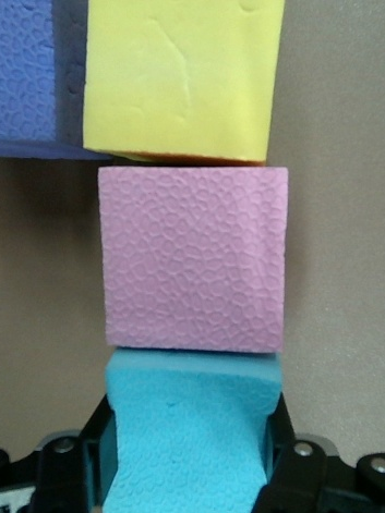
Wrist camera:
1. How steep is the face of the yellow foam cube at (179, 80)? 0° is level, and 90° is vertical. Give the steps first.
Normal (right, down, forward): x=-0.14, y=0.14, z=-0.98
Up: x=-0.15, y=0.14, z=-0.98
Result: 1 degree
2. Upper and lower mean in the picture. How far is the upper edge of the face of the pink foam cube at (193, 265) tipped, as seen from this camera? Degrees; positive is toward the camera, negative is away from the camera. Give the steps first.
Normal (right, down, forward): x=-0.13, y=0.12, z=-0.98
Result: 8
